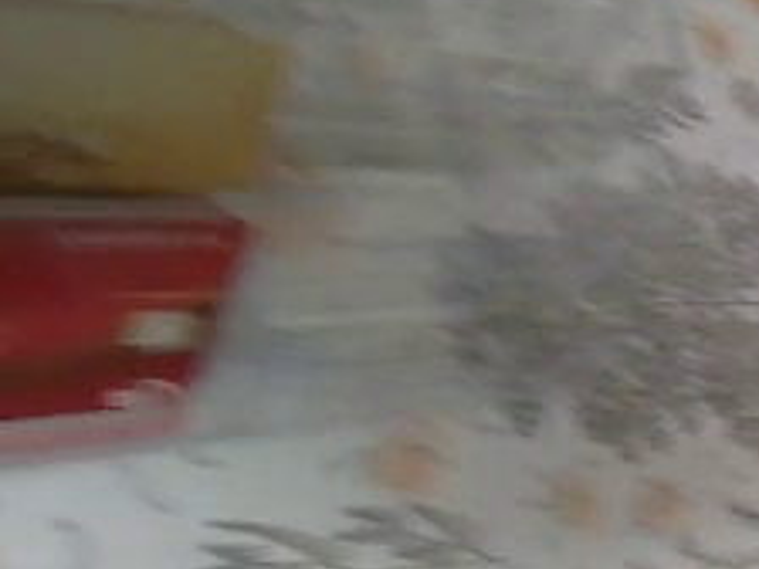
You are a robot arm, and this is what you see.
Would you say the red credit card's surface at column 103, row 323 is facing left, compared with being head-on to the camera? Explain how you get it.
Normal (right, down, forward): [0.50, 0.65, -0.57]
Result: No

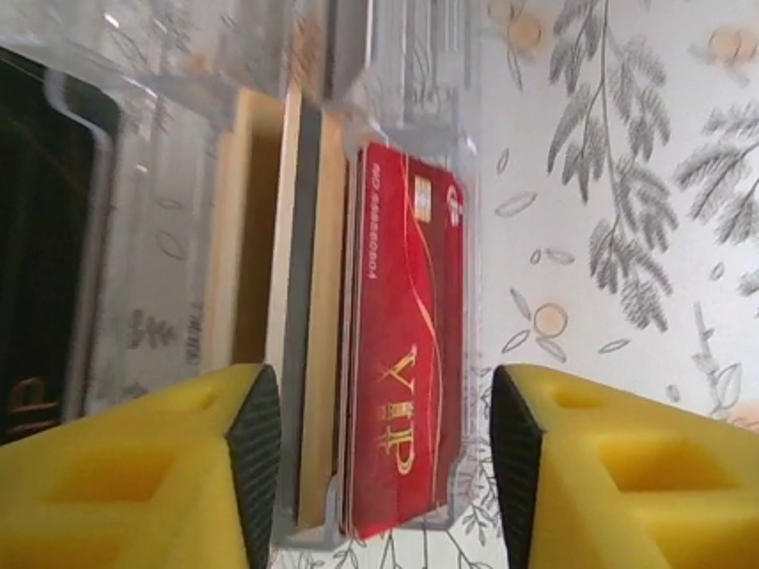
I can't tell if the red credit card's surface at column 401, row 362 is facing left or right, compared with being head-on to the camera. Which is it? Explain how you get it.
Normal (right, down, forward): [0.76, 0.00, -0.65]
Result: Right

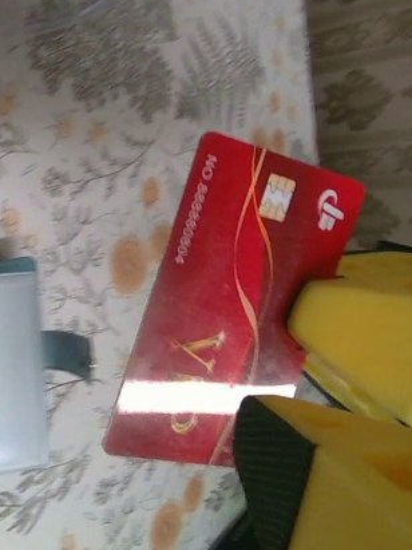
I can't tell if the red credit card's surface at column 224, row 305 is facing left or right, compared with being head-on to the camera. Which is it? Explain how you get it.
Normal (right, down, forward): [0.54, 0.24, -0.81]
Result: Right

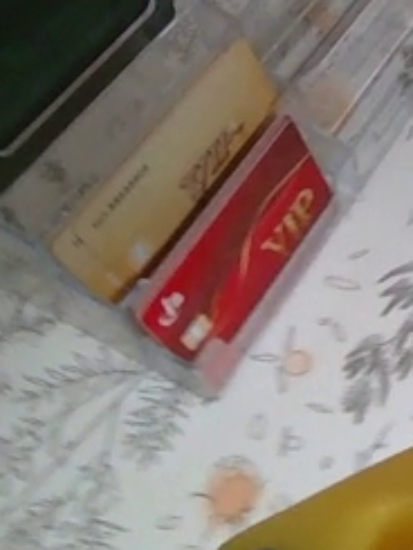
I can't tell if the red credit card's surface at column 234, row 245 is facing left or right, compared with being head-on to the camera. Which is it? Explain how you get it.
Normal (right, down, forward): [0.71, 0.26, -0.65]
Result: Right

